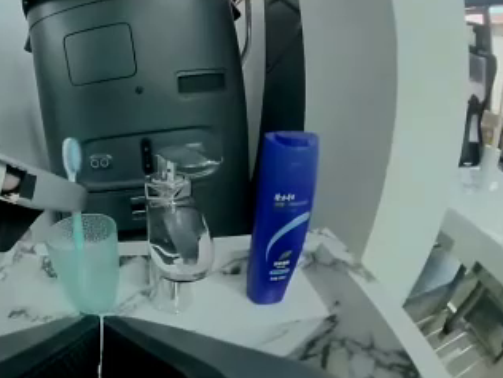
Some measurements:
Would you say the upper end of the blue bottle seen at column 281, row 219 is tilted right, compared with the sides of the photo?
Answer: Yes
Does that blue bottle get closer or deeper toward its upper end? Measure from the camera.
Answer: Closer
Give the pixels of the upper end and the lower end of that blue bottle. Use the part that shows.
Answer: column 294, row 131 and column 258, row 304
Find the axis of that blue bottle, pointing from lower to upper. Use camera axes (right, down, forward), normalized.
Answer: x=0.11, y=-0.93, z=-0.34
